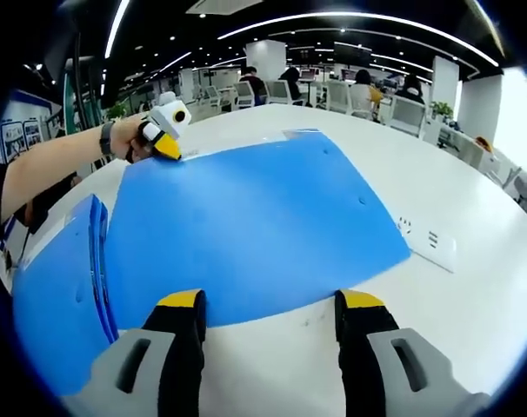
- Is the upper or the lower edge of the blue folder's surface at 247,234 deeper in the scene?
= Upper.
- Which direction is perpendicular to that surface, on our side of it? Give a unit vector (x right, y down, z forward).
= (-0.02, -0.67, -0.74)
